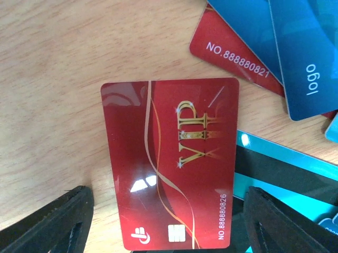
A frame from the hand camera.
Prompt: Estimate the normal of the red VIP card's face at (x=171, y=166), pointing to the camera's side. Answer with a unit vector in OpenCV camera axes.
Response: [0.01, 0.32, -0.95]

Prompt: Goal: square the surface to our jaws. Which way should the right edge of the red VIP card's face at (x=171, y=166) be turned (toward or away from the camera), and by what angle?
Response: Turn it 1 degree toward the camera.

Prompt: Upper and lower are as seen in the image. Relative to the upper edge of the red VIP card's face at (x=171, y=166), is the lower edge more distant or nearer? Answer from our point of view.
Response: More distant.

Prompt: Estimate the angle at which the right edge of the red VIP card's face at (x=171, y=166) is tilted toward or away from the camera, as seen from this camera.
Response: 1 degree away from the camera.

